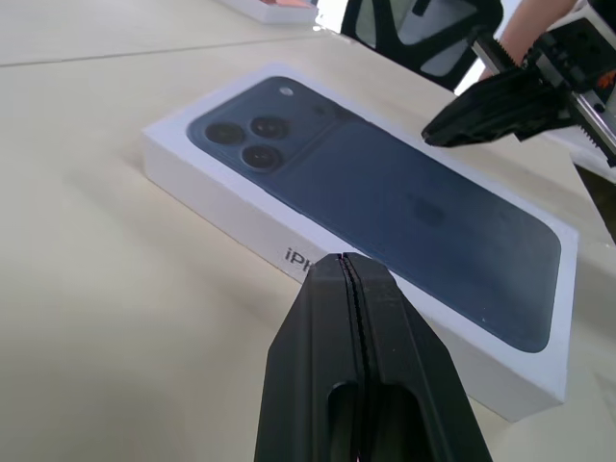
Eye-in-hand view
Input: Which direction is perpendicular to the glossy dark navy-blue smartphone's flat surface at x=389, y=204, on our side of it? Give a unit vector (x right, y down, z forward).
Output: x=0.28, y=-0.67, z=-0.69
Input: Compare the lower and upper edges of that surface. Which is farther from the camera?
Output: The upper edge.
